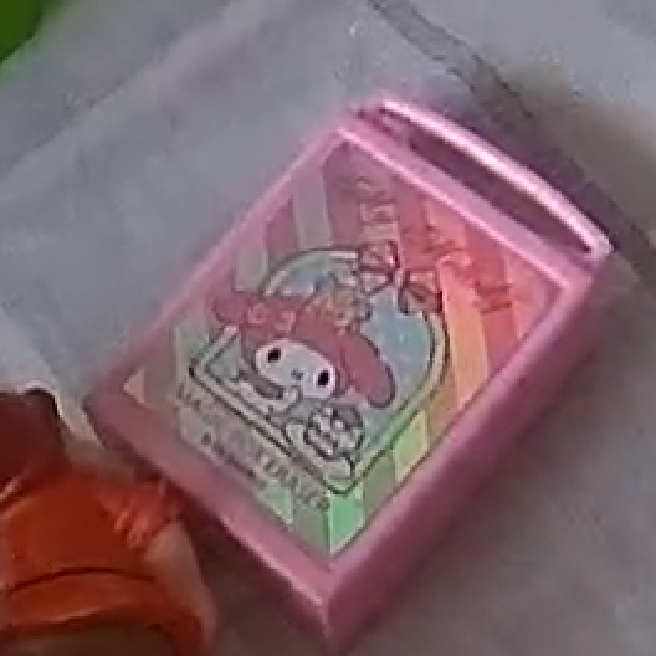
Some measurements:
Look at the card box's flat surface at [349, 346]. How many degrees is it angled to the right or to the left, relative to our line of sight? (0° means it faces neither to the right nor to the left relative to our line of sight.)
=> Left by 6°.
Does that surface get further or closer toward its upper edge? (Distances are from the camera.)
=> Further.
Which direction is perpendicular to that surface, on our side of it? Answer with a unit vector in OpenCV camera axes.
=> [-0.11, -0.51, -0.85]
